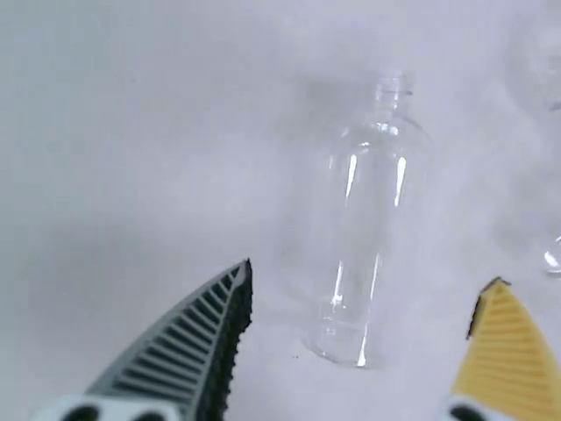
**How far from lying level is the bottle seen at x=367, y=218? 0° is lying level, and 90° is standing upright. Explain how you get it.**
Ends: lower x=339, y=363; upper x=396, y=71
Axis, upper to lower (right, down, forward): x=-0.17, y=0.98, z=0.10
Up: x=-0.02, y=0.09, z=-1.00
Result: 0°

